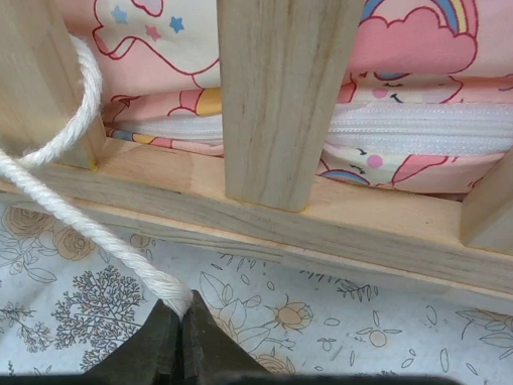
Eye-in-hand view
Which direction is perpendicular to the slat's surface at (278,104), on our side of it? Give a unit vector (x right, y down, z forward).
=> [-0.22, 0.83, -0.51]
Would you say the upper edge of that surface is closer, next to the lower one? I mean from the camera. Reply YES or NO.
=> YES
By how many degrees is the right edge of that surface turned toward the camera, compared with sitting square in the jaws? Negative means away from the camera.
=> 17
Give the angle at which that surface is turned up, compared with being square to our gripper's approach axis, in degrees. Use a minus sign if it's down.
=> -18
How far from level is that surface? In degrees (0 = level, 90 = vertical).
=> 90 deg
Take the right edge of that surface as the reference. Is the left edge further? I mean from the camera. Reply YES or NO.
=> YES
